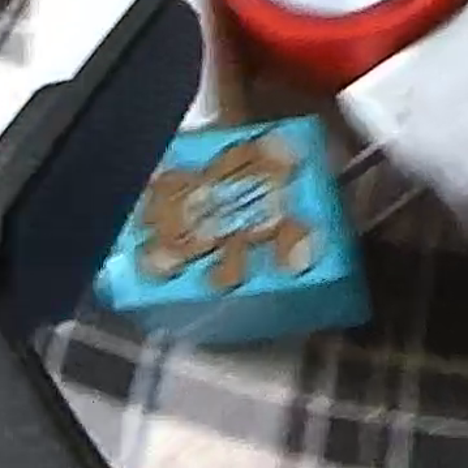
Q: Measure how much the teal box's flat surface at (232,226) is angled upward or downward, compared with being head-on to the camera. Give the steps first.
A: Normal (right, down, forward): x=-0.24, y=-0.35, z=-0.91
Result: upward by 21°
